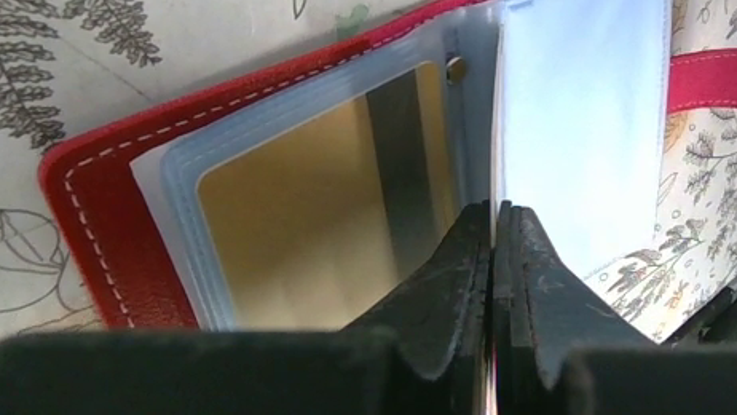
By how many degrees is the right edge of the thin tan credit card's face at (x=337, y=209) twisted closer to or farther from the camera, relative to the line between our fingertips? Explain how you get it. Normal (right, down, forward): x=0.62, y=0.35, z=-0.70
Line between the fingertips: x=0.98, y=0.01, z=-0.20
Result: 49° farther
